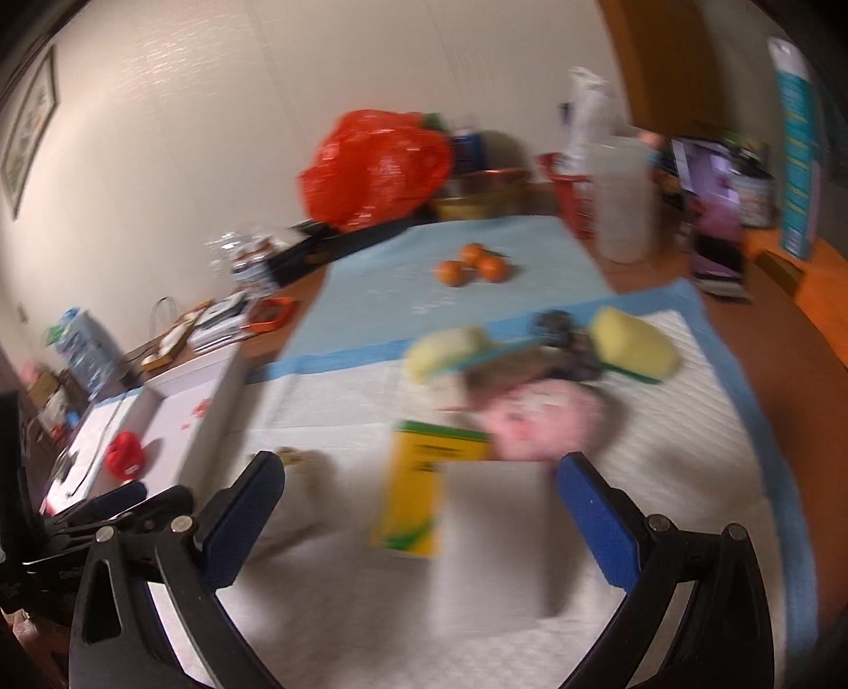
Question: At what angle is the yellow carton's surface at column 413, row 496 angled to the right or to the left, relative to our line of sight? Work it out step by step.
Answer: Normal (right, down, forward): x=-0.19, y=-0.53, z=-0.82
Result: 13° left

